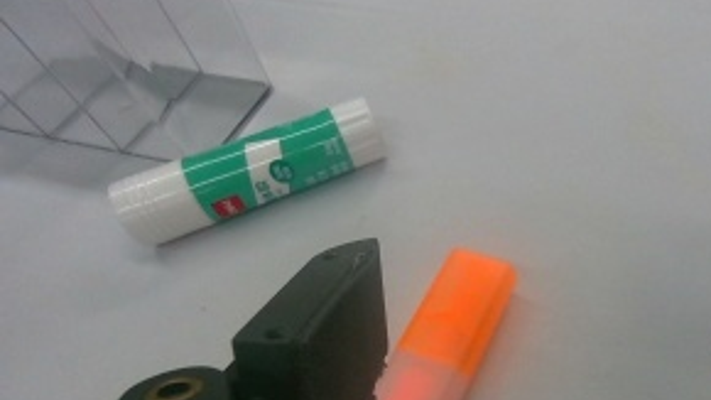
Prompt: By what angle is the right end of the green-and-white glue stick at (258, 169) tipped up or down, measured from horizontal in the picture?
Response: up by 21 deg

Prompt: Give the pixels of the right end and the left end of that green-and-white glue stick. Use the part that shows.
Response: (376, 123) and (121, 223)

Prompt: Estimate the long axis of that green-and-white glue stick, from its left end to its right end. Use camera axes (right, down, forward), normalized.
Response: (0.91, -0.41, 0.01)

